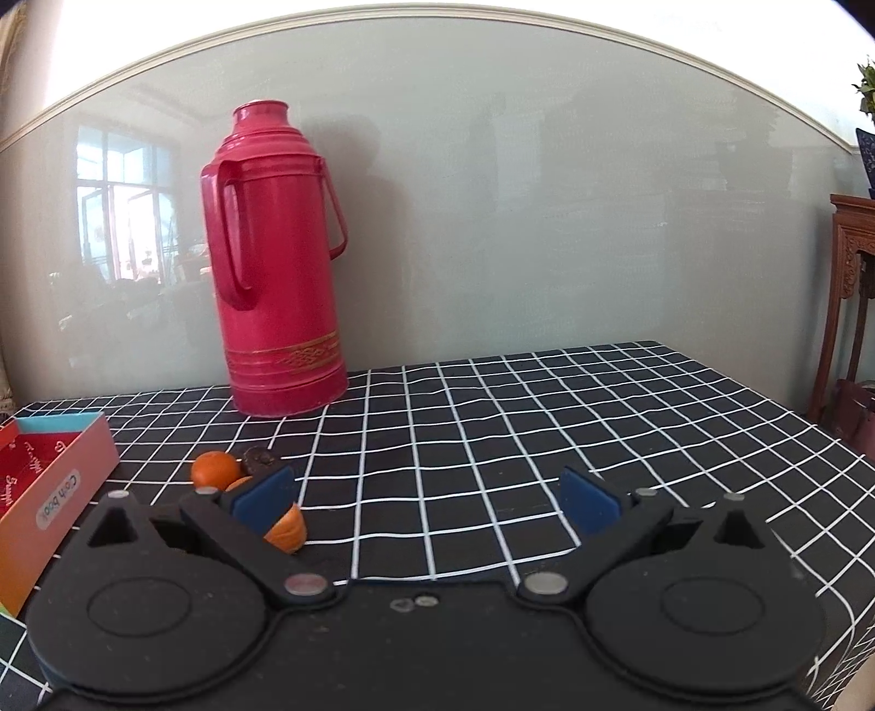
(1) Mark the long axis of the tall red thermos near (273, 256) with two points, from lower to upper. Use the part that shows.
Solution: (297, 414) and (264, 99)
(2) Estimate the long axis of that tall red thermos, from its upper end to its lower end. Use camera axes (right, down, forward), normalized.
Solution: (0.05, 0.95, 0.32)
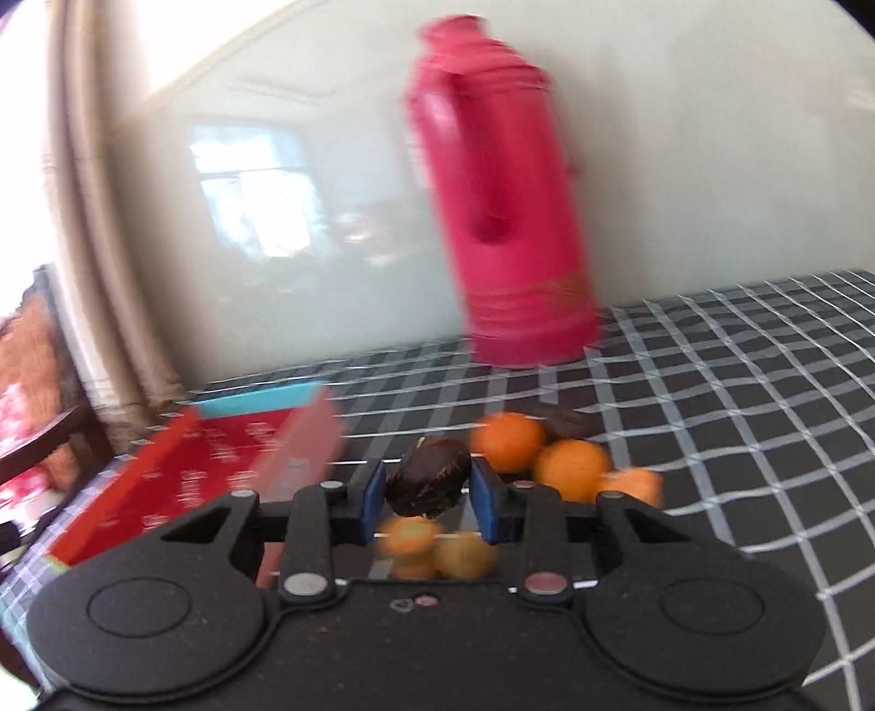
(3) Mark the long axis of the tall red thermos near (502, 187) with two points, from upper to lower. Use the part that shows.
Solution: (448, 15) and (539, 367)
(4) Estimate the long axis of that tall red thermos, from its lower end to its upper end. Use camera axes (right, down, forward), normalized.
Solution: (-0.26, -0.88, -0.39)
